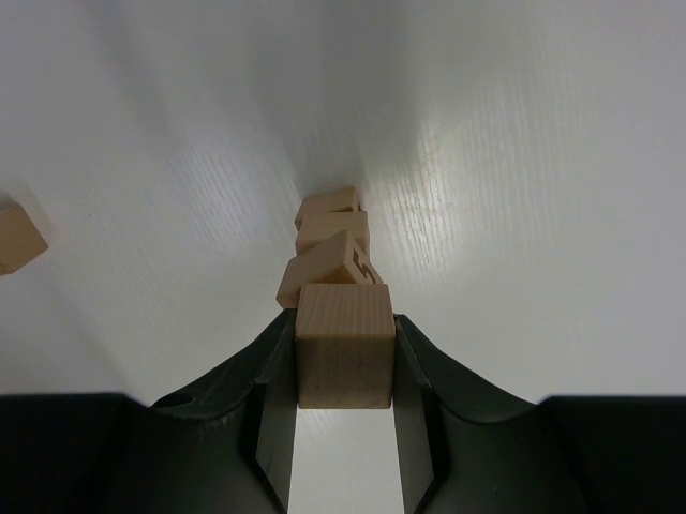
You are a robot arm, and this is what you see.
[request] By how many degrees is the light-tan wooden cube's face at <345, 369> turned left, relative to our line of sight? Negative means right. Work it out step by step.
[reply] Normal (right, down, forward): (-0.02, 0.41, -0.91)
Result: 1
